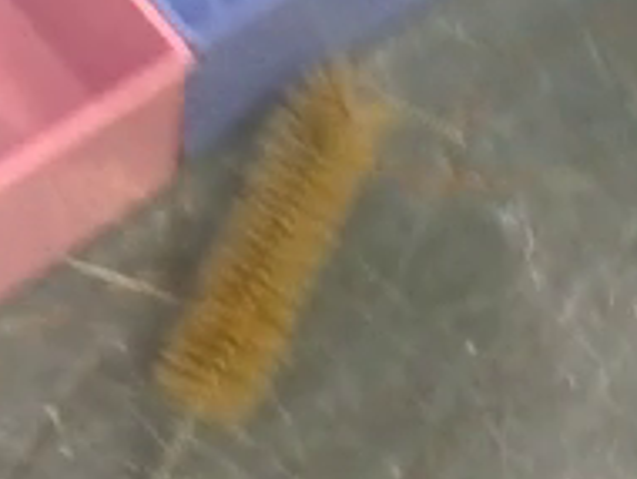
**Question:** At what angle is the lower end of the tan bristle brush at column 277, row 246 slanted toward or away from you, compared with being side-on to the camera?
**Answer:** 12 deg toward me

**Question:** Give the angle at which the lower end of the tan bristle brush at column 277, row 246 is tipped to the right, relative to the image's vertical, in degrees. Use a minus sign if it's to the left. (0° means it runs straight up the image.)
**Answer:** -26

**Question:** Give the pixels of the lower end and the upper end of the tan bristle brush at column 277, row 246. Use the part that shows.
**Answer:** column 195, row 416 and column 361, row 75

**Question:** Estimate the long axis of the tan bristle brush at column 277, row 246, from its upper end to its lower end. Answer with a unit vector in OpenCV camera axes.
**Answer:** [-0.43, 0.88, -0.22]

